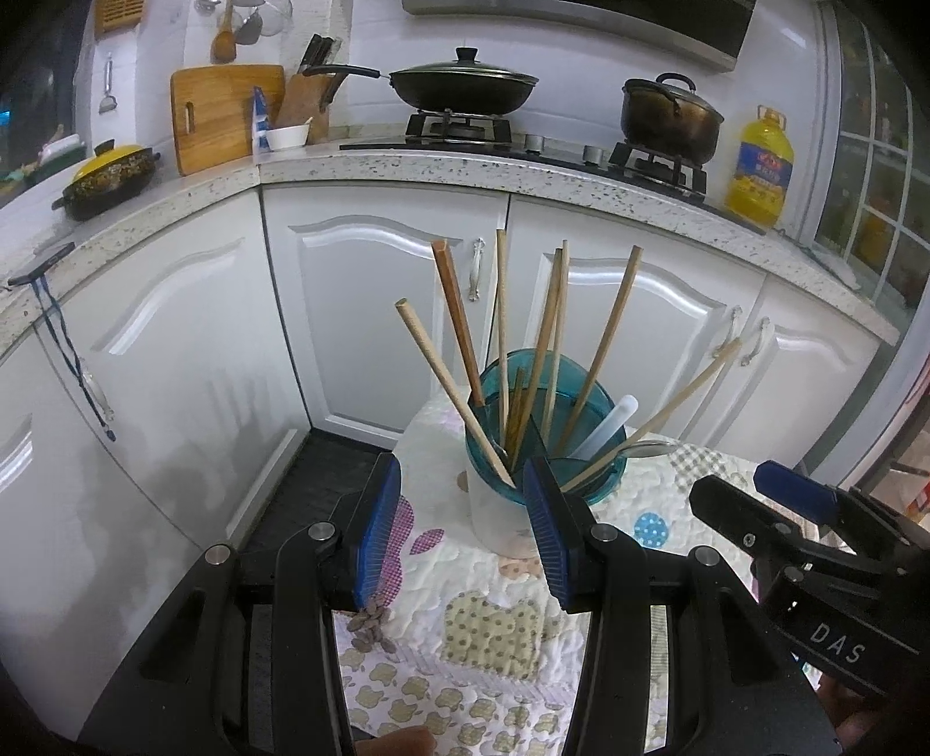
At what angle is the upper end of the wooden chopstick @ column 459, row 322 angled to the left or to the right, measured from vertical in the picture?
To the left by 14°.

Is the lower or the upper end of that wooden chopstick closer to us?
The upper end.

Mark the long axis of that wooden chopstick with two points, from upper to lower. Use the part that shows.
column 438, row 239 and column 480, row 406

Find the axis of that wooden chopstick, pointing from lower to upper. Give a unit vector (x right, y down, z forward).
[-0.23, -0.89, -0.38]

